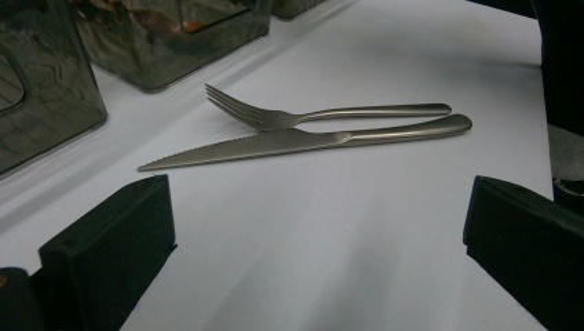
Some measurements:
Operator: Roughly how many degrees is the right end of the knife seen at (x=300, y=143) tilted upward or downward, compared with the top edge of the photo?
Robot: upward by 6°
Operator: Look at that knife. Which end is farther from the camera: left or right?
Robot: the right end
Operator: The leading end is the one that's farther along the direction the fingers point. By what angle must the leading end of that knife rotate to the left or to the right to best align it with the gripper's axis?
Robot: turn it to the left by 74°
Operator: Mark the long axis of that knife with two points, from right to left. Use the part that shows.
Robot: (x=471, y=125) and (x=136, y=160)
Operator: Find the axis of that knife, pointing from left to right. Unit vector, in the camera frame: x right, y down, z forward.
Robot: (0.96, -0.12, 0.26)
